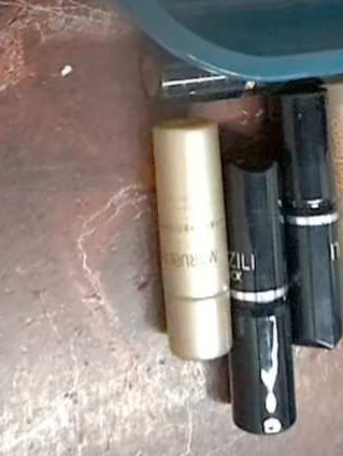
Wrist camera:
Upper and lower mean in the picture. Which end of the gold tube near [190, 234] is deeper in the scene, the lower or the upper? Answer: Lower
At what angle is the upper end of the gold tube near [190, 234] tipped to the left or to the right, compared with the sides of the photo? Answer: Left by 4 deg
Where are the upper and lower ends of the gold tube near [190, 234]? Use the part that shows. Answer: [181, 119] and [199, 360]
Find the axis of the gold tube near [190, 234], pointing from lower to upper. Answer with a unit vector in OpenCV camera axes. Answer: (-0.08, -0.96, -0.25)
